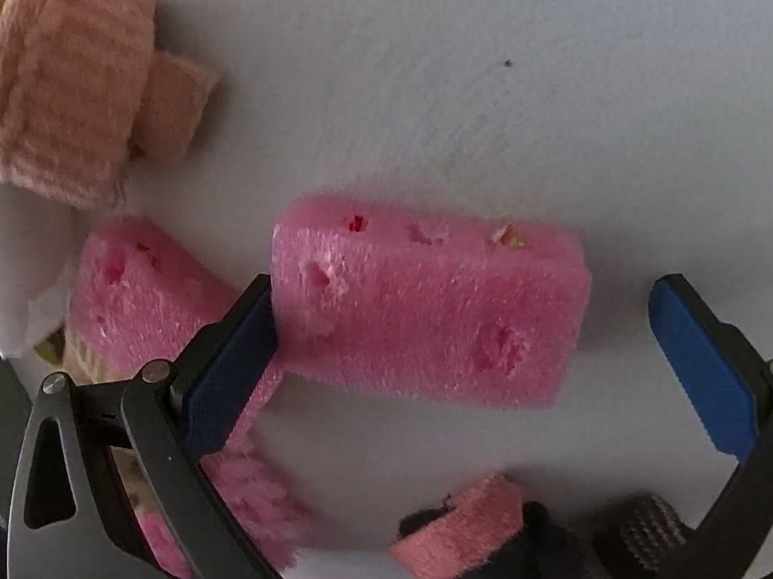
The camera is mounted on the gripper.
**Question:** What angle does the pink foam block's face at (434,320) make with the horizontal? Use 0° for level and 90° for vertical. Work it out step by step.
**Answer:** Normal (right, down, forward): (-0.21, 0.43, -0.88)
Up: (-0.16, 0.48, -0.86)
Result: 5 degrees

